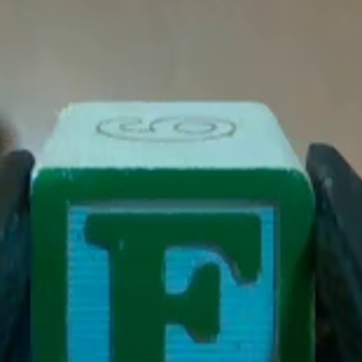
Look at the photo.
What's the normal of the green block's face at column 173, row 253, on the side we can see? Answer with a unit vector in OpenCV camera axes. (0.07, 0.24, -0.97)
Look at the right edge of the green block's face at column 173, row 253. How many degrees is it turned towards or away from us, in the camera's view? 3 degrees away
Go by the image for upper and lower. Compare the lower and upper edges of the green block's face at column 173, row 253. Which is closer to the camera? upper
